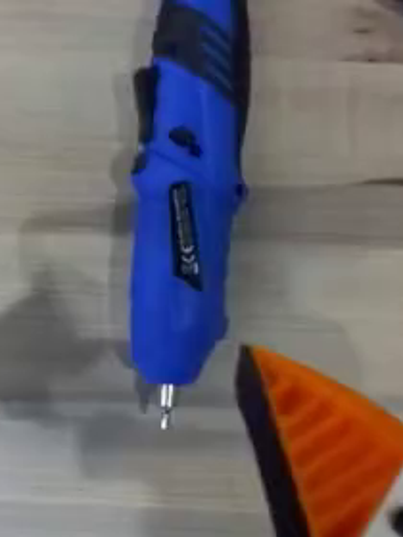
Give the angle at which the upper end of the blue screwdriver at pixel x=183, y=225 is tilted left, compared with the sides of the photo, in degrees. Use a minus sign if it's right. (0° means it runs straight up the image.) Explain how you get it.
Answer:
Ends: upper x=201, y=0; lower x=167, y=428
Result: -5
